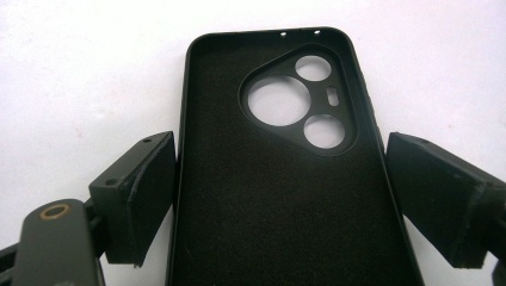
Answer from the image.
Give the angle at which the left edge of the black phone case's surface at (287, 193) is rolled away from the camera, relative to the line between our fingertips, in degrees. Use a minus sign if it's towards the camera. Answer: 2
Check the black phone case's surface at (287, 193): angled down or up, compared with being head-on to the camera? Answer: up
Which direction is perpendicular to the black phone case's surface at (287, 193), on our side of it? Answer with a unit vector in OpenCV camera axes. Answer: (-0.04, -0.49, -0.87)
